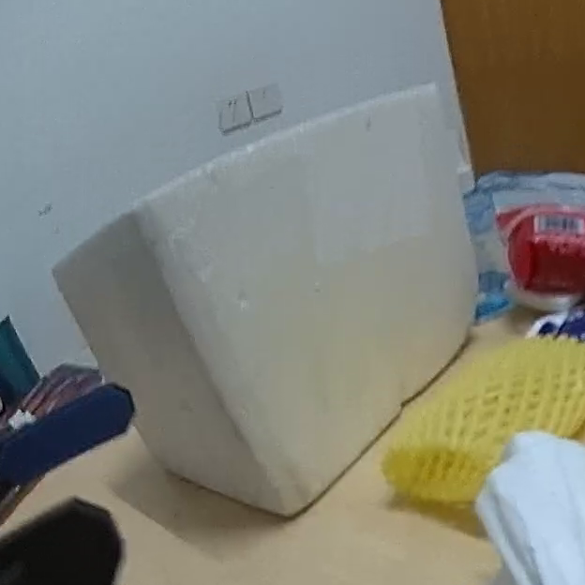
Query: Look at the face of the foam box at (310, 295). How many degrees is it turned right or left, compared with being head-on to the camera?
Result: right by 38 deg
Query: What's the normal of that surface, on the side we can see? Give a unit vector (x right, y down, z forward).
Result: x=0.58, y=-0.01, z=-0.81
